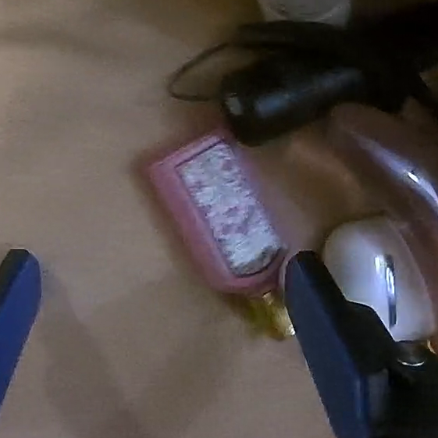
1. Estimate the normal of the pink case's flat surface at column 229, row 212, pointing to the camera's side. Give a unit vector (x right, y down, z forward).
(0.22, 0.14, -0.97)
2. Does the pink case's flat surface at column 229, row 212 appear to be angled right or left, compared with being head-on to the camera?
Right
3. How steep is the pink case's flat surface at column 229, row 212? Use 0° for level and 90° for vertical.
3°
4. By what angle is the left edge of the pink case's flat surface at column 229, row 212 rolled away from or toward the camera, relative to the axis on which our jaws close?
Toward the camera by 5°
